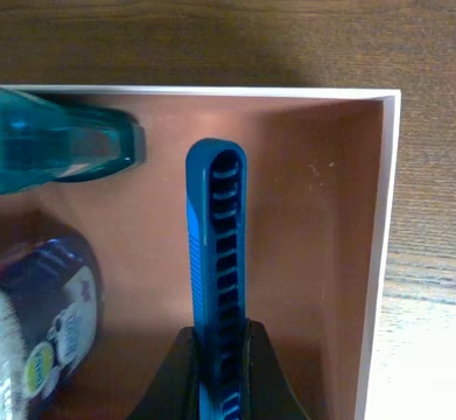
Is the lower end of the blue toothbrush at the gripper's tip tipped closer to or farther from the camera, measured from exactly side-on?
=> Farther from the camera.
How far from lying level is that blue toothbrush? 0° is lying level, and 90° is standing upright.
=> 3°.
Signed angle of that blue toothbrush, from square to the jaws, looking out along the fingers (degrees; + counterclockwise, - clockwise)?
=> 2
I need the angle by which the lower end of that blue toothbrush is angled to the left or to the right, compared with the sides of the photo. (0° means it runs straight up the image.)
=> 1° to the right.
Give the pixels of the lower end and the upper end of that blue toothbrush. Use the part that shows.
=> column 221, row 419 and column 215, row 139
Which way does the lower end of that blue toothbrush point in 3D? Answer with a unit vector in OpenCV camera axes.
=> x=0.02, y=0.98, z=0.19
